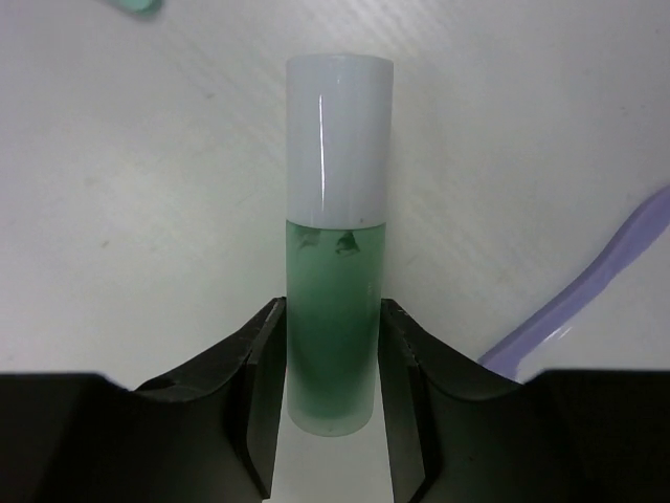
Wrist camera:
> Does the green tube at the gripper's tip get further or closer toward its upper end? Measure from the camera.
closer
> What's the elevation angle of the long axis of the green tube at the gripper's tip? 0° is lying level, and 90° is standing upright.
2 deg
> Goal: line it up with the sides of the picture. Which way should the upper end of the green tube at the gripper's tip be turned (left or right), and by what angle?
turn it 4 deg left
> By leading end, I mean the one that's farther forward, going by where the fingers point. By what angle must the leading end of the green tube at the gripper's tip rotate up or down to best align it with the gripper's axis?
turn it 57 deg down
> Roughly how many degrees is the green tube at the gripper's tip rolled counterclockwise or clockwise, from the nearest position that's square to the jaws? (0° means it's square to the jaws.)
5 deg clockwise
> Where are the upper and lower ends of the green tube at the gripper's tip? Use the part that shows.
<341, 223> and <326, 435>
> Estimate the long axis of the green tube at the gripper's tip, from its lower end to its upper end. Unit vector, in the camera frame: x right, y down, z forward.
(0.07, -0.96, -0.28)
